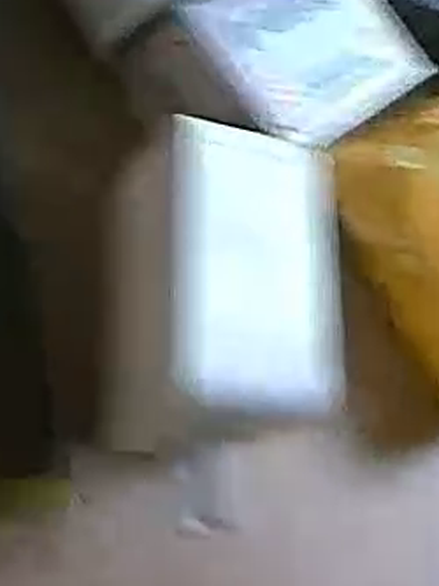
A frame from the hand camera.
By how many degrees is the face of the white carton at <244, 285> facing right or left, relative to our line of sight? 29 deg right
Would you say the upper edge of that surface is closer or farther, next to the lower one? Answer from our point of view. Farther
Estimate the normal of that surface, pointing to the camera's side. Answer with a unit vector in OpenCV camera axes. x=0.44, y=-0.37, z=-0.82
